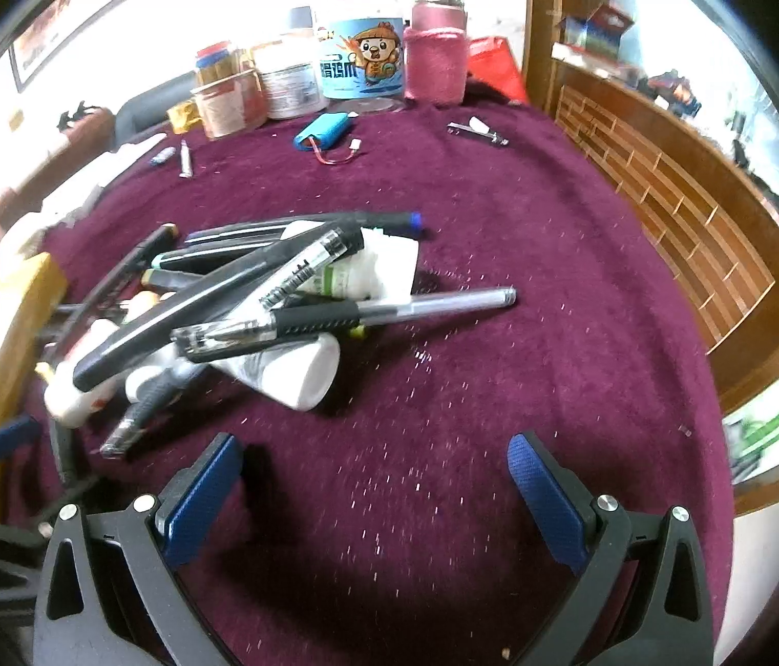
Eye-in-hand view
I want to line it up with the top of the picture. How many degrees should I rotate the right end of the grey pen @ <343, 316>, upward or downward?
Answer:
Turn it downward by 9 degrees
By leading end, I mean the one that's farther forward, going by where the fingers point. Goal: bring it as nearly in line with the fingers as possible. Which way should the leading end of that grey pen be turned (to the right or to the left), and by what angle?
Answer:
Turn it to the left by 63 degrees
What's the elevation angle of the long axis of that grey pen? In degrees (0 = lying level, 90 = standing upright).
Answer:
19 degrees
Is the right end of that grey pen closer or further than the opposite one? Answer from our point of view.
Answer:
Further
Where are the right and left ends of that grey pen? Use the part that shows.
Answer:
<516, 294> and <173, 346>
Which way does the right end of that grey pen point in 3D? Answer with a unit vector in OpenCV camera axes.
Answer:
(0.87, -0.16, 0.48)
